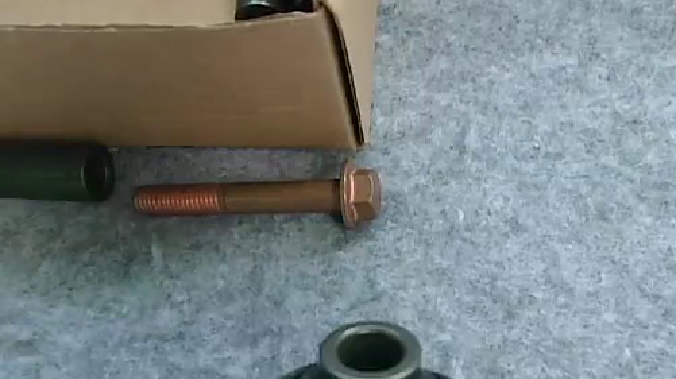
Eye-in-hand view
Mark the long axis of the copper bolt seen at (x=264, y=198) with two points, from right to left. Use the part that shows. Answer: (x=380, y=195) and (x=134, y=202)
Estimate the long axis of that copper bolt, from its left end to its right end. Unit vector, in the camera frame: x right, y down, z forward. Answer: x=0.97, y=-0.04, z=-0.22
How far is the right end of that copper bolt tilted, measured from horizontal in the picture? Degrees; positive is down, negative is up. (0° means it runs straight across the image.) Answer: -2
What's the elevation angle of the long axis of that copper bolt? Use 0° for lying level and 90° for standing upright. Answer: 0°
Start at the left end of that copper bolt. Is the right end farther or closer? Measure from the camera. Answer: closer
